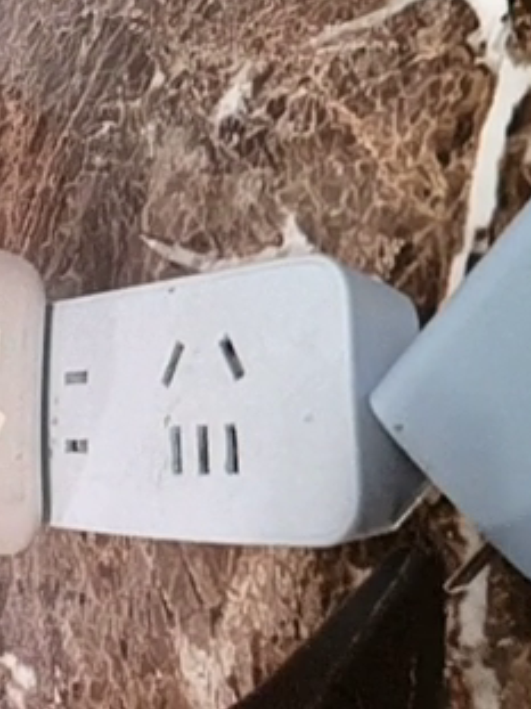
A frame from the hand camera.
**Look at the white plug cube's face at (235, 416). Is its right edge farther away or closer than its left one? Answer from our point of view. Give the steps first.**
Normal (right, down, forward): (-0.63, -0.13, -0.76)
Result: Closer.

